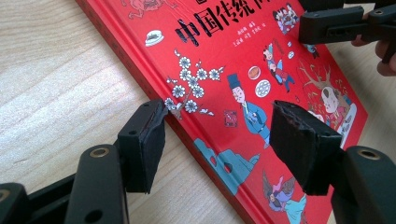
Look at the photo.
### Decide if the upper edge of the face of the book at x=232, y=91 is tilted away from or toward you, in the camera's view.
Away

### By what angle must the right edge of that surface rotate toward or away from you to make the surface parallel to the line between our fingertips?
Turn it 28° toward me

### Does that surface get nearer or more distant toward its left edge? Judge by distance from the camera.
Nearer

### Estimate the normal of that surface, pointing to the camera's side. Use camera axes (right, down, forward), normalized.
[0.47, -0.22, -0.85]

